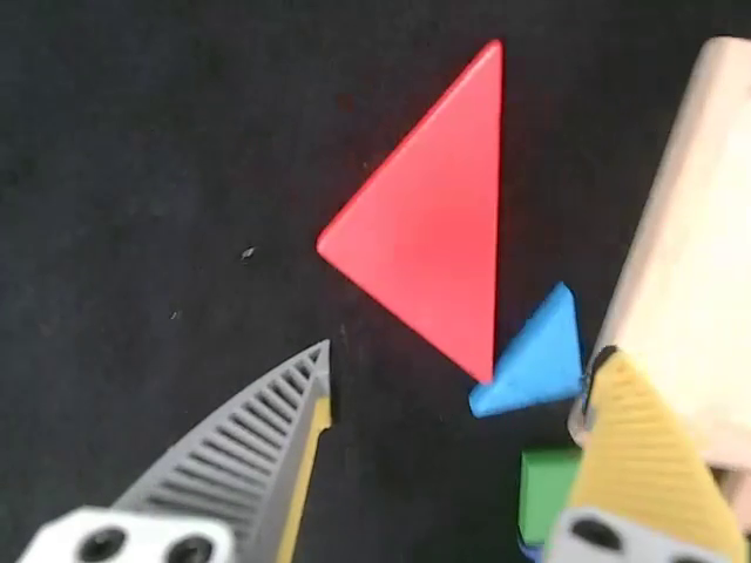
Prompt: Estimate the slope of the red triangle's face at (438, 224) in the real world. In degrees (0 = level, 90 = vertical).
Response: 2°

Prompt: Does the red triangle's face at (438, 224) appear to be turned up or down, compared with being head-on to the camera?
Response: Down

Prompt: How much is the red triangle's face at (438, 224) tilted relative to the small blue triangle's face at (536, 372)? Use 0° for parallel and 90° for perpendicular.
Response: 3°

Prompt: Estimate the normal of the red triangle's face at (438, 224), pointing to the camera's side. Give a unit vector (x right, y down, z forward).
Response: x=0.04, y=0.40, z=-0.92

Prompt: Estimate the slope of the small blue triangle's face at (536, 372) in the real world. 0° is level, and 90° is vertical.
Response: 2°

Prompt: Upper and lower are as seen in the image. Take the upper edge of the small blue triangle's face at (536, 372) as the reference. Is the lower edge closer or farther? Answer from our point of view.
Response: Farther

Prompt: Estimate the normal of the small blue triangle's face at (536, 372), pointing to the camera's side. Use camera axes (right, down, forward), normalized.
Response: x=-0.01, y=0.43, z=-0.91

